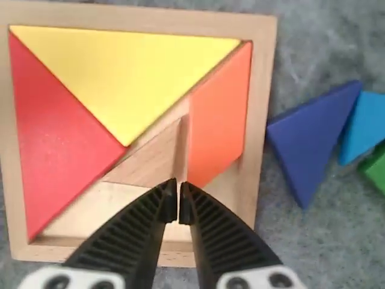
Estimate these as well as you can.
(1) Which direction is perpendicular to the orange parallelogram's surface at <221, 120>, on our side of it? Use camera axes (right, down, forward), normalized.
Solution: [0.02, 0.26, -0.96]
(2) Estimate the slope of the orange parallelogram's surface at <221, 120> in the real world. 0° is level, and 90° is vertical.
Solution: 1 degree
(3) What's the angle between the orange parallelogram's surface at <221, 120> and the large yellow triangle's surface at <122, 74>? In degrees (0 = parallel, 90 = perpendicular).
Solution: 2 degrees
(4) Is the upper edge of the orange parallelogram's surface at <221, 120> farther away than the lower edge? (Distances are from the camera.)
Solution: no
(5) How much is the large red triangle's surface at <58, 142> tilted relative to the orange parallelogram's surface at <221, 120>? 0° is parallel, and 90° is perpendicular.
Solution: 2 degrees
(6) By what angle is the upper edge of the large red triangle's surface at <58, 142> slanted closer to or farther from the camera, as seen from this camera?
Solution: closer to the camera by 15 degrees
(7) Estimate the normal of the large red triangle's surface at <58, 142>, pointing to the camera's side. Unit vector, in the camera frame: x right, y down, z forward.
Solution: [-0.01, 0.24, -0.97]
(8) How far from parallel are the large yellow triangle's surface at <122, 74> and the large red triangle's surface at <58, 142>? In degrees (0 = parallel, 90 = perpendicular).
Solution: 1 degree
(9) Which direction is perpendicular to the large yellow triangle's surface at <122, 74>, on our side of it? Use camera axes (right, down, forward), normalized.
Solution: [0.02, 0.23, -0.97]
